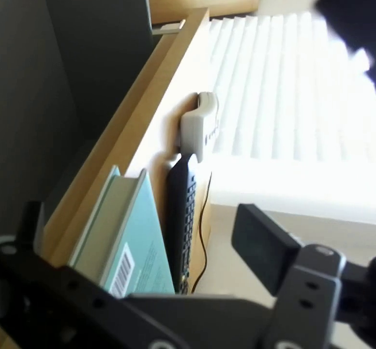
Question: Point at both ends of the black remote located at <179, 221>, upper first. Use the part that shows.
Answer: <181, 153> and <177, 293>

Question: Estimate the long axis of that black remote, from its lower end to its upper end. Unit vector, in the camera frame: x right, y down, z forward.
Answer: x=0.03, y=-0.99, z=-0.13

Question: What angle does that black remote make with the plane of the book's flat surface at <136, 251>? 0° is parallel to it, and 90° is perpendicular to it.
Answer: 3°

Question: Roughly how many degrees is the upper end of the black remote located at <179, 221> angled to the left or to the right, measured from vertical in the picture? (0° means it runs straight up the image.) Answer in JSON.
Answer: {"direction": "right", "degrees": 2}

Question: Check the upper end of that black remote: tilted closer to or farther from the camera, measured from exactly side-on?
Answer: closer

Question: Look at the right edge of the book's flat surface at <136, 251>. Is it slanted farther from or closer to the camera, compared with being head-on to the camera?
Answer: farther

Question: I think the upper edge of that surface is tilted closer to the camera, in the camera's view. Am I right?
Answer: yes

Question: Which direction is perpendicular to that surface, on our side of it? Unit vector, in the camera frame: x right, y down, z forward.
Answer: x=0.98, y=0.11, z=-0.18

